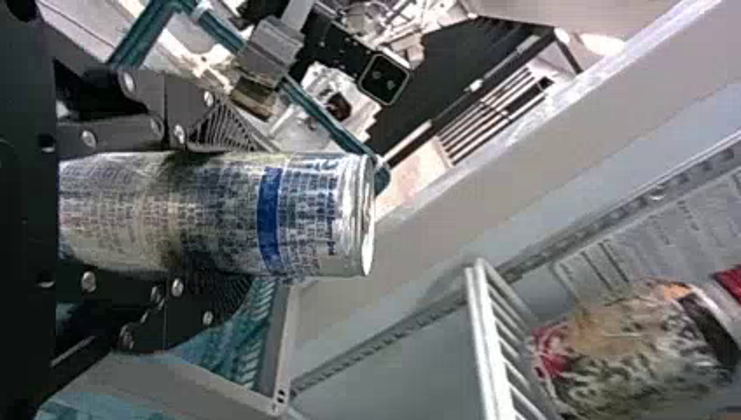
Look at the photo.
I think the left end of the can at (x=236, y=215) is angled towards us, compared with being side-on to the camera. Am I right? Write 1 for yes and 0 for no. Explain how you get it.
Ends: left (x=56, y=212); right (x=374, y=216)
Axis, right to left (right, down, forward): (-1.00, -0.01, 0.08)
Result: 0
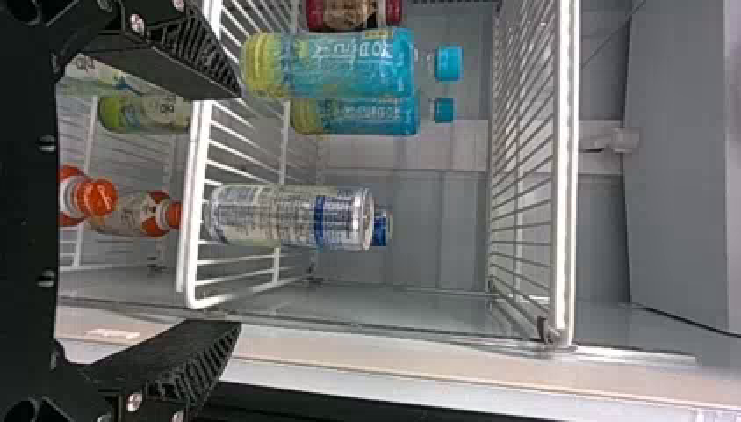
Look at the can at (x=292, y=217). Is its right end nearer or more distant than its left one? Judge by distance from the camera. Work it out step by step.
Ends: right (x=373, y=220); left (x=204, y=214)
Axis, left to right (right, down, forward): (0.98, 0.03, -0.19)
Result: Nearer
